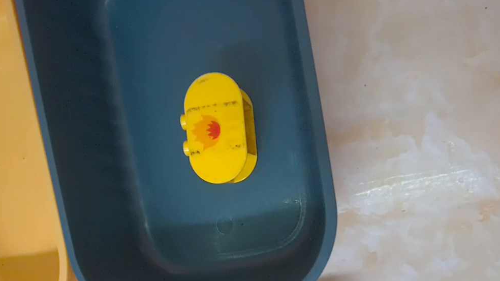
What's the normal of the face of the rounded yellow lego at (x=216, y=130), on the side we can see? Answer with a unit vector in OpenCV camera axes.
[-0.23, -0.10, -0.97]
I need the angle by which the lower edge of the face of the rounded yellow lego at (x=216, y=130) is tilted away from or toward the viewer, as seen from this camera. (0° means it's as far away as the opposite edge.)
8° toward
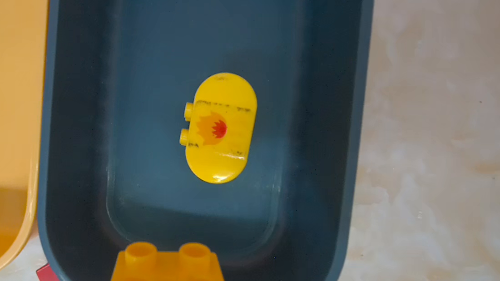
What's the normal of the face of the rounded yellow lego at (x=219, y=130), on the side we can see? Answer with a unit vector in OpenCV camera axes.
[0.16, -0.06, -0.99]
